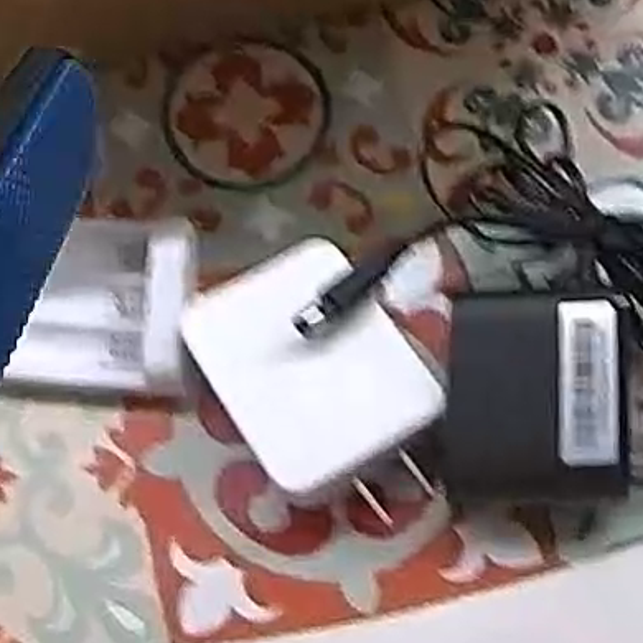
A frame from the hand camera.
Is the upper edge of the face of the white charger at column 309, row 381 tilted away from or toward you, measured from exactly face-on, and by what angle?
16 degrees away
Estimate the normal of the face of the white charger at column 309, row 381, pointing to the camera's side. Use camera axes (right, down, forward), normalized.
x=-0.07, y=-0.34, z=-0.94
